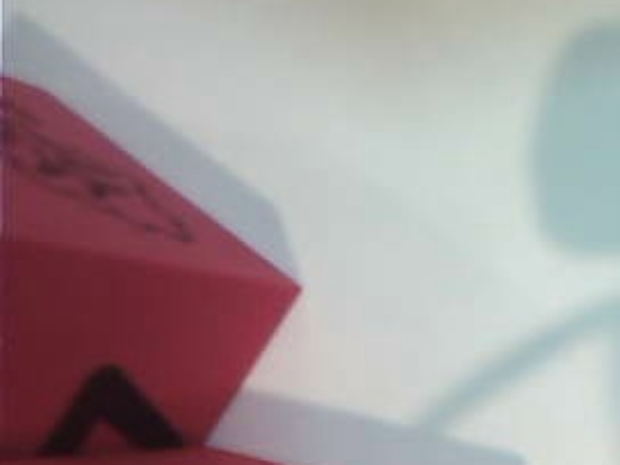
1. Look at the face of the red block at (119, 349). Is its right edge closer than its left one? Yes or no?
no
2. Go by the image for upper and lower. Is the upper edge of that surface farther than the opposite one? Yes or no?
no
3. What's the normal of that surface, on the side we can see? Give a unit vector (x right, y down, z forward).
(0.68, 0.47, -0.57)
